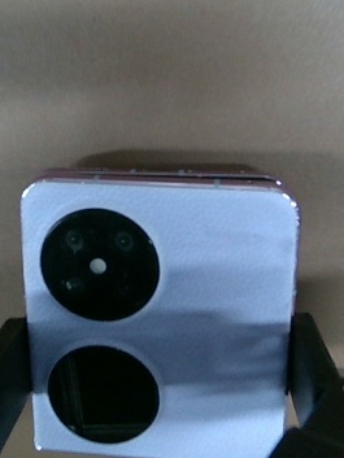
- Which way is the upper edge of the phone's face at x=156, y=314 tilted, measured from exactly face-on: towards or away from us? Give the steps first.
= Normal (right, down, forward): x=-0.07, y=0.34, z=-0.94
Result: towards us
